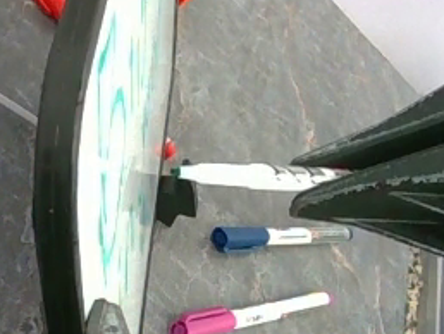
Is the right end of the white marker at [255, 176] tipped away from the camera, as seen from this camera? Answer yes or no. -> yes
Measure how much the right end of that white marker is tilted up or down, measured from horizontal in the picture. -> down by 3 degrees
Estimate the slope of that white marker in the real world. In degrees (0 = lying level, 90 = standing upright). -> 29 degrees
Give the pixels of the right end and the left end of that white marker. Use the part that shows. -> [342, 180] and [172, 173]
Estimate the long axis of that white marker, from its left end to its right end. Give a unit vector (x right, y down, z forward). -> [0.95, 0.05, 0.30]
